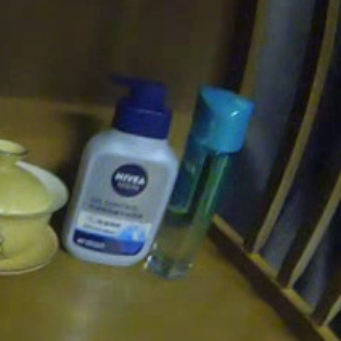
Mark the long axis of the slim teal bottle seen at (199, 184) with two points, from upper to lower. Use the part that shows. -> (225, 90) and (163, 276)
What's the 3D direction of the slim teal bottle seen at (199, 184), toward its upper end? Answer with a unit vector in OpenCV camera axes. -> (0.25, -0.91, -0.34)
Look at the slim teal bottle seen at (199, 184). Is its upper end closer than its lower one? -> yes
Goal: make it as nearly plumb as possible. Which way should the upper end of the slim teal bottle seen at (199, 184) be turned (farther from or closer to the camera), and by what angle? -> 0 degrees
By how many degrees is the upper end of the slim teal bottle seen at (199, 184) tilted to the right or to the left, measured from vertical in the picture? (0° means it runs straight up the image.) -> 19 degrees right
